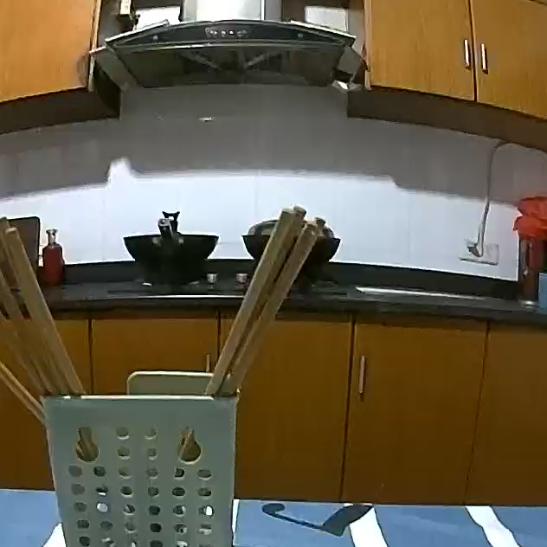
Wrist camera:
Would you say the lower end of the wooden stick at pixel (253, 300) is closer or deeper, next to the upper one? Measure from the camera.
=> Deeper
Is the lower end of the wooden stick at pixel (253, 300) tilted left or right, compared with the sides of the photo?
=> Left
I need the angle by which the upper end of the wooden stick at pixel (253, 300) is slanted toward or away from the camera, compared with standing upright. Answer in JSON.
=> {"direction": "toward", "degrees": 24}
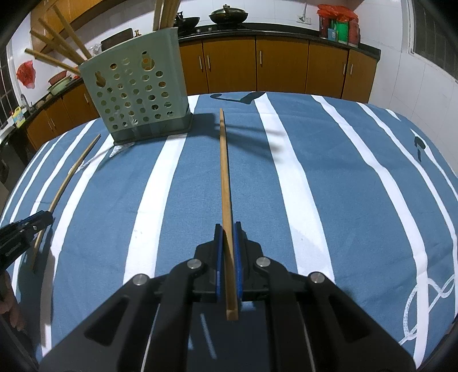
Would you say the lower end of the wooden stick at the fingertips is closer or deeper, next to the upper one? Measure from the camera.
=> Closer
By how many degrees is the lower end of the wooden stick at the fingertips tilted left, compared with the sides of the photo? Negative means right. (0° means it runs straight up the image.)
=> -3
